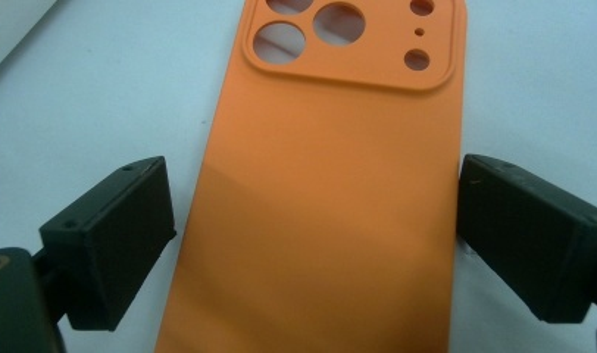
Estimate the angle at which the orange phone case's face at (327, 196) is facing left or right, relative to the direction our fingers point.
left by 6 deg
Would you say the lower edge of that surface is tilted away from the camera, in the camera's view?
no
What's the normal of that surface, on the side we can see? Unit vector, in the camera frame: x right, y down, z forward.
x=-0.05, y=-0.24, z=-0.97
